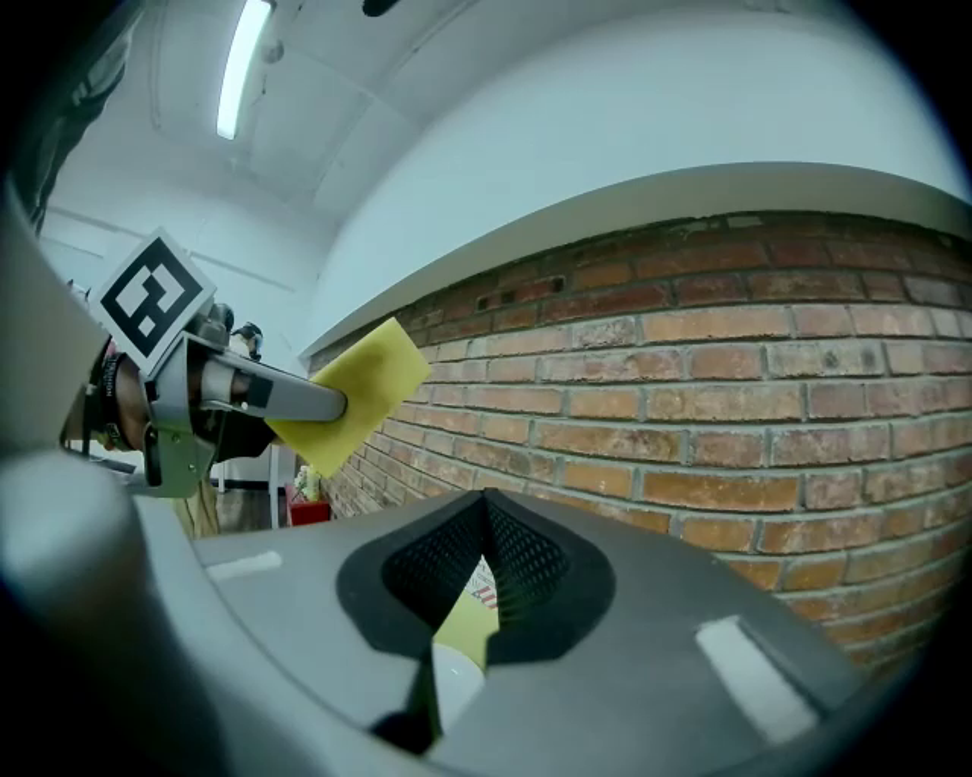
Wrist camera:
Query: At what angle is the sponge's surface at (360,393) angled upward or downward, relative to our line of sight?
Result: 5 degrees upward.
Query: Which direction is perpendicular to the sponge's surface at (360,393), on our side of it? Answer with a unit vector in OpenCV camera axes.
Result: x=0.59, y=-0.12, z=-0.80
